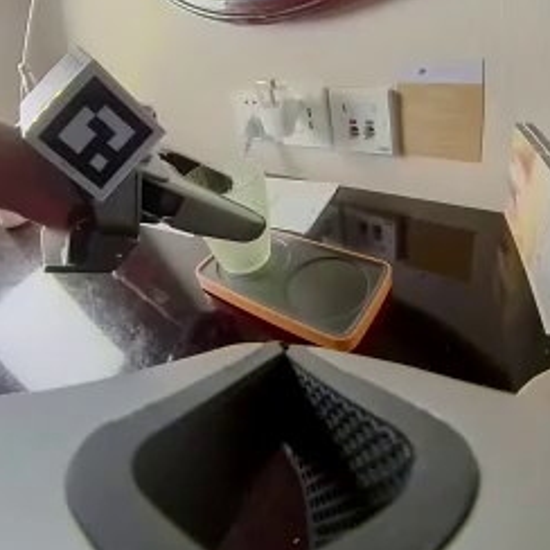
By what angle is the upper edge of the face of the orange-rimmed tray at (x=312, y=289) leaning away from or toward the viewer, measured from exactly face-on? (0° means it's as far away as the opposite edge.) away by 43 degrees
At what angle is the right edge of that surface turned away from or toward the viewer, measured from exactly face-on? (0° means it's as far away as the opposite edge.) toward by 12 degrees
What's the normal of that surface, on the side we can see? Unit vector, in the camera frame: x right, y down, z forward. (-0.21, -0.71, -0.67)
